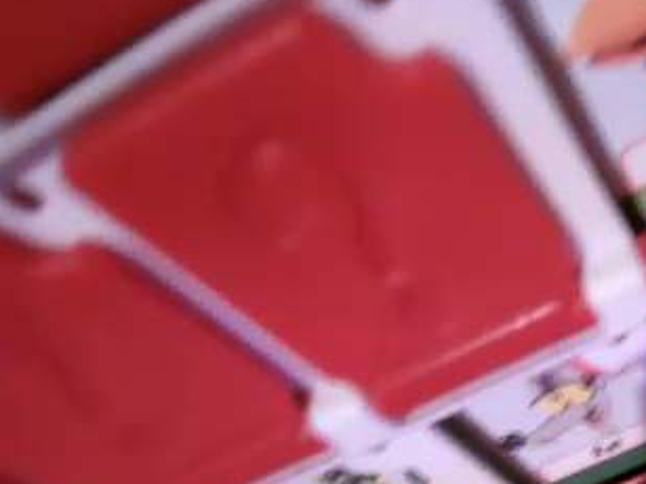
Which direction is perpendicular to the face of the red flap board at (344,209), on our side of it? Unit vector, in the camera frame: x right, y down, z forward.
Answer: (-0.06, 0.60, -0.80)
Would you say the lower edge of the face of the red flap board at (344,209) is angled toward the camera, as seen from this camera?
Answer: no
